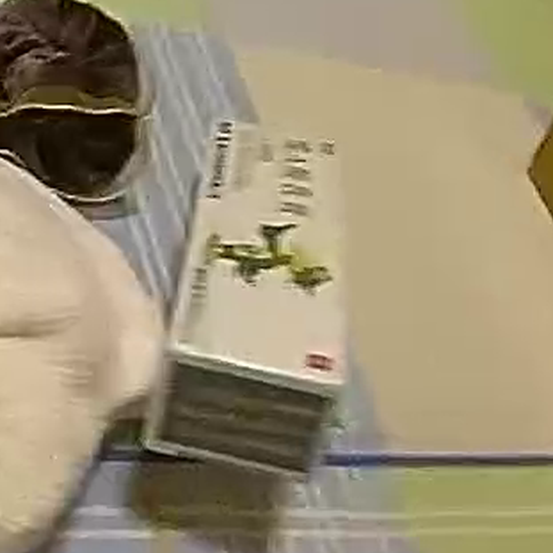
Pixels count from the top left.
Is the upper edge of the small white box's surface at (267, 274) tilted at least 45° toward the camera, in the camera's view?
Nope
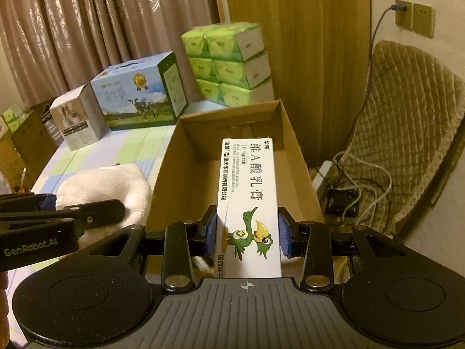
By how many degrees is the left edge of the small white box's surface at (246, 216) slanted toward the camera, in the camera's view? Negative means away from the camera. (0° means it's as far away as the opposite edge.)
-2
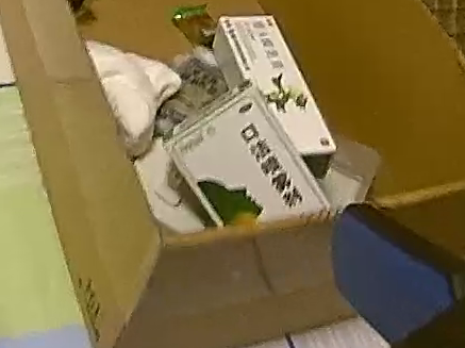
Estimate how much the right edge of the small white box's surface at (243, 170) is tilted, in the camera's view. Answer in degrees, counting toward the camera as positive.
-4
